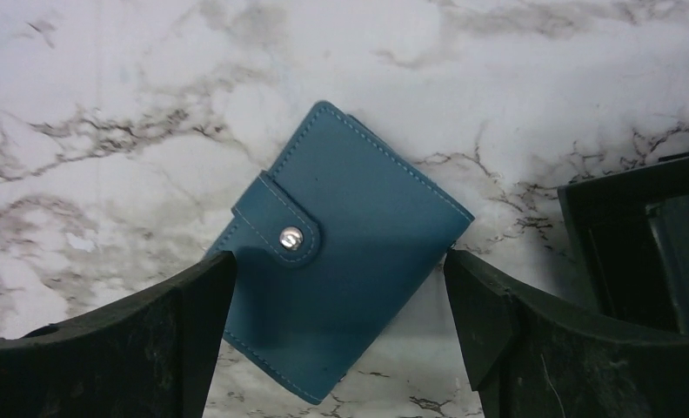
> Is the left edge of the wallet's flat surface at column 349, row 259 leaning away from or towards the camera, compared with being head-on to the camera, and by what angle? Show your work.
Normal (right, down, forward): [-0.09, 0.03, -1.00]
Result: Away from the camera by 5°
